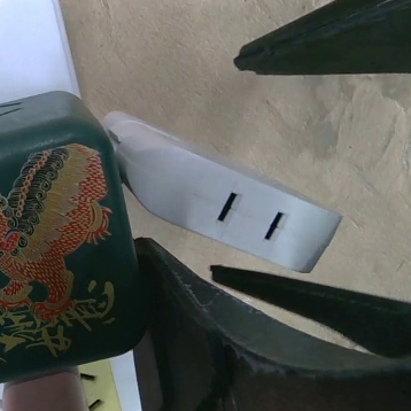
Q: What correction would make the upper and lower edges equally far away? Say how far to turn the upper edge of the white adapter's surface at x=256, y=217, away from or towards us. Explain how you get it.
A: Normal (right, down, forward): x=0.33, y=0.35, z=-0.87
Result: turn it away from us by 24°
